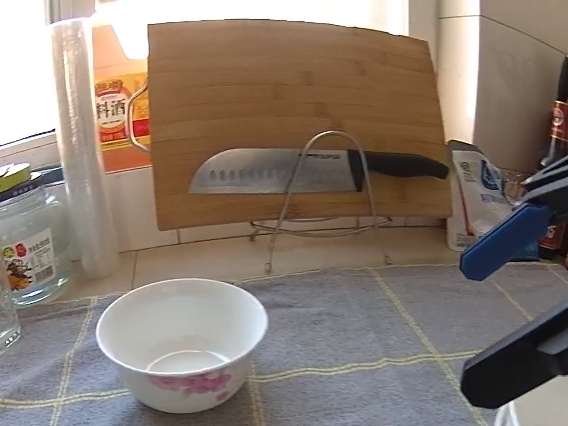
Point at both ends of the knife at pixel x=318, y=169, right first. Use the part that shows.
x=449, y=170 and x=187, y=180

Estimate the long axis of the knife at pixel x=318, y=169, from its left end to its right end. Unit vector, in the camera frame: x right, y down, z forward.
x=0.98, y=-0.09, z=0.18

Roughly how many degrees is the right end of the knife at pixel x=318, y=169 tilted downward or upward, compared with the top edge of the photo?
2 deg up.

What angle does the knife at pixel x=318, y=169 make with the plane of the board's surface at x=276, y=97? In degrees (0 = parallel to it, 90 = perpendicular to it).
4 deg.

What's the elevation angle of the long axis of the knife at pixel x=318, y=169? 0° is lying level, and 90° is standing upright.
2 deg.

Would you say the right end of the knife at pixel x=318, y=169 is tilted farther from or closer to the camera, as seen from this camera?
Farther.

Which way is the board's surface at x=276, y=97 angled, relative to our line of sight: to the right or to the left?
Right.

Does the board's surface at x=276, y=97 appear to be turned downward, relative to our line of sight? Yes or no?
No.

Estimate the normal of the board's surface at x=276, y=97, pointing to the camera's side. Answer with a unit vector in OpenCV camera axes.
x=0.24, y=-0.09, z=-0.97

